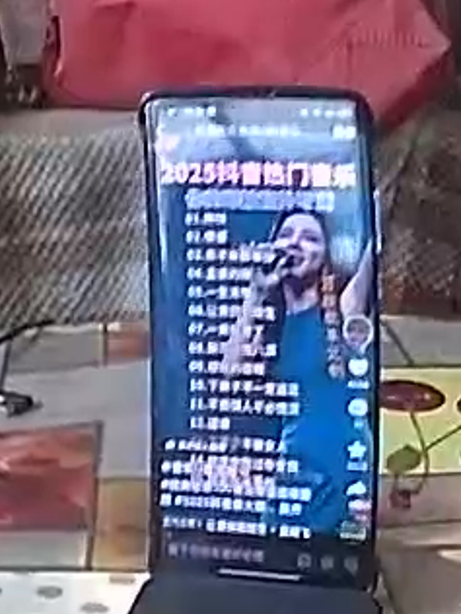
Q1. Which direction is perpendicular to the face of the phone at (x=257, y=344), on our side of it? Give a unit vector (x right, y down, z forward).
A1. (-0.12, -0.09, -0.99)

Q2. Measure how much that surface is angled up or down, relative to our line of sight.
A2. up by 4 degrees

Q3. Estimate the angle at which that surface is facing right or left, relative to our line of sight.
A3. left by 6 degrees

